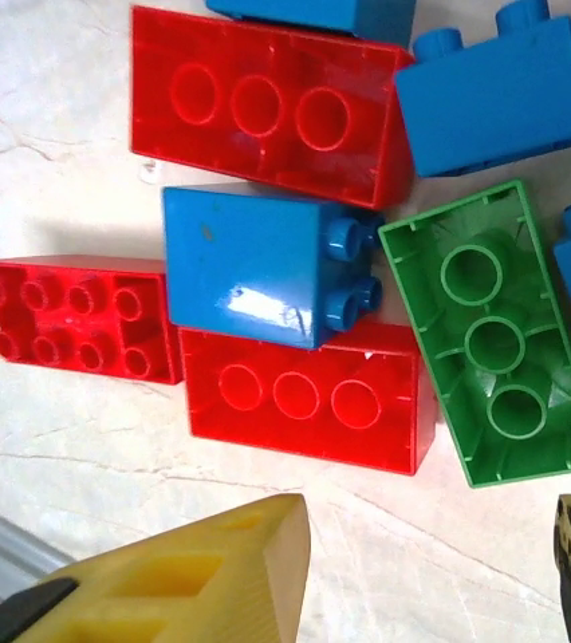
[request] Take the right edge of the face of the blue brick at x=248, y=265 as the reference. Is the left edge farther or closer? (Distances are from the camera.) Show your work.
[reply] Normal (right, down, forward): [-0.51, 0.25, -0.82]
Result: farther
